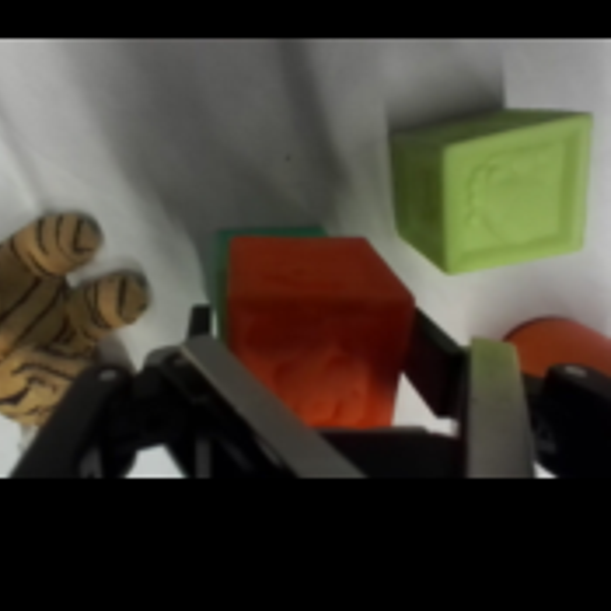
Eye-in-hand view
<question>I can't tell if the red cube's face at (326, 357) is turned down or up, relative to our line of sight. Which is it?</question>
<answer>down</answer>
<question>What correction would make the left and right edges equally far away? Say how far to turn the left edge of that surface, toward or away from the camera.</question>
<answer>turn it away from the camera by 16°</answer>
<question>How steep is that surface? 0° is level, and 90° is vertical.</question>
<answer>6°</answer>
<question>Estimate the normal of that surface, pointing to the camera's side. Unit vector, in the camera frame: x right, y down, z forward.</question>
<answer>[0.21, 0.33, -0.92]</answer>
